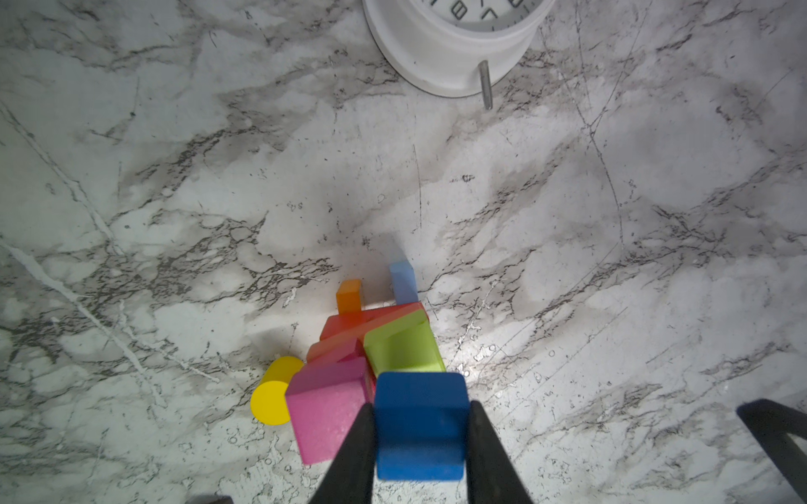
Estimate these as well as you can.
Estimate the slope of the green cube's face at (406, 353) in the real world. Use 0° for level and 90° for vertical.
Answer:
2 degrees
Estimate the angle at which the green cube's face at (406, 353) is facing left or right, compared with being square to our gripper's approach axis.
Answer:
right by 7 degrees
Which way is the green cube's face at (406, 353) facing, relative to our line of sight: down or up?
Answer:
down
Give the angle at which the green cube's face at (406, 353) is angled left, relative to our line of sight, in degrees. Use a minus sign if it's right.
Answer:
-7
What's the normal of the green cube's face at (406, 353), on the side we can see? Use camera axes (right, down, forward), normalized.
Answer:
x=0.10, y=0.11, z=-0.99
